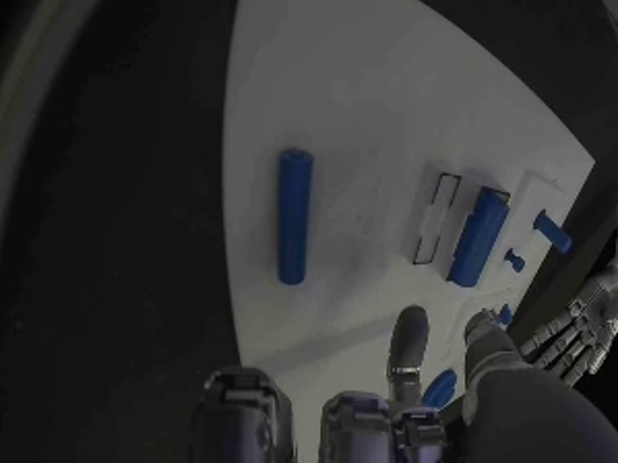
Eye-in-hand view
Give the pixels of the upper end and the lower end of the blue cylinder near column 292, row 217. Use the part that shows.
column 297, row 150 and column 291, row 284
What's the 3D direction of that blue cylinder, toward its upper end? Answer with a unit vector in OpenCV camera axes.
[0.06, -0.89, -0.45]
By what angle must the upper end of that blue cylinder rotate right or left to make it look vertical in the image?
turn it left by 3°
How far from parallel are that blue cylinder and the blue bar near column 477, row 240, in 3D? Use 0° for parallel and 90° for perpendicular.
2°
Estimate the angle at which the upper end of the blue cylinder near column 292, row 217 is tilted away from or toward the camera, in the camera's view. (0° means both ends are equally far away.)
toward by 26°
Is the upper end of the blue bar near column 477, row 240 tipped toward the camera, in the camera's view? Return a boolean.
true
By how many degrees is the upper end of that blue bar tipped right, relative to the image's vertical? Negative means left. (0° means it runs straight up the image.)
22
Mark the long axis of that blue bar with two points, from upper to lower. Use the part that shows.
column 496, row 194 and column 459, row 286
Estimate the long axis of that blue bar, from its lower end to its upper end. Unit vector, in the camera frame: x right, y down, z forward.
[0.08, -0.89, -0.45]
